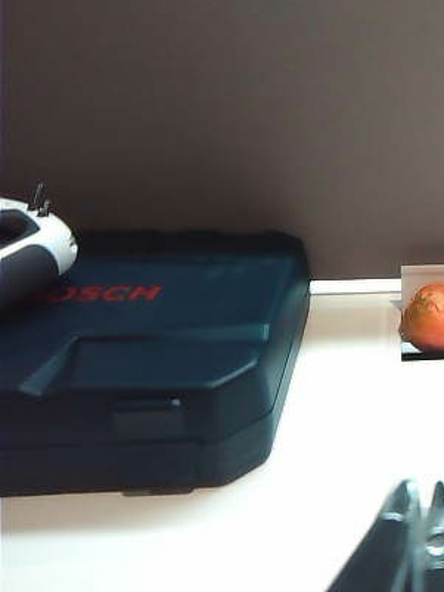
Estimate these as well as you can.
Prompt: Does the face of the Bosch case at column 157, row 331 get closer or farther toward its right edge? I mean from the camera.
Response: closer

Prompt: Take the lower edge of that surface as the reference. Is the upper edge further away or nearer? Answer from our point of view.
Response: further away

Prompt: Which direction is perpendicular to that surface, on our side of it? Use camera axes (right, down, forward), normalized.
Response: [-0.12, -0.88, -0.46]

